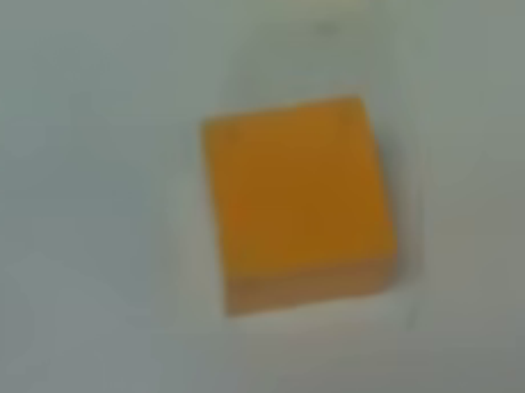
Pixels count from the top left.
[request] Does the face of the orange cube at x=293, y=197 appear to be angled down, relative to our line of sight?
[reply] no
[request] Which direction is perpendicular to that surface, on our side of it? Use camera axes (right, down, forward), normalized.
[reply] (0.07, -0.31, -0.95)
